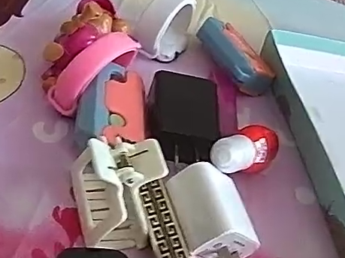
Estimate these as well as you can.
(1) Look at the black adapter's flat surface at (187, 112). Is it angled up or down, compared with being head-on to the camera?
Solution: Up
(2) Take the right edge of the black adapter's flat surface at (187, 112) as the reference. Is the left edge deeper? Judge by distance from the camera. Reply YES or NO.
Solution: NO
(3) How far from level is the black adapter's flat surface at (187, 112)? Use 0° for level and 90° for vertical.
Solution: 7 deg
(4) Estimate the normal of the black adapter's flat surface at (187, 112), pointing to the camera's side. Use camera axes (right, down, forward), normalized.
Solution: x=0.25, y=-0.61, z=-0.75
